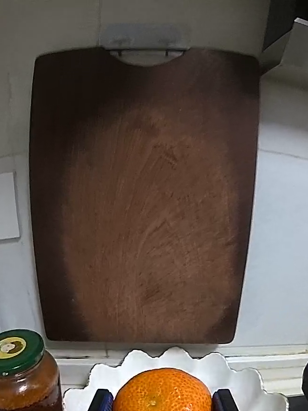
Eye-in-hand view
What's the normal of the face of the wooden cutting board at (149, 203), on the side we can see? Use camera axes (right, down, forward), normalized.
(0.01, 0.10, -0.99)
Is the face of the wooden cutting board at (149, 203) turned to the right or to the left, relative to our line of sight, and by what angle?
0°
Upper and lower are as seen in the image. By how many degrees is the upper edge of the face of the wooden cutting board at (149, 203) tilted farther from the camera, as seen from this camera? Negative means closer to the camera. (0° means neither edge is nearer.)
-6
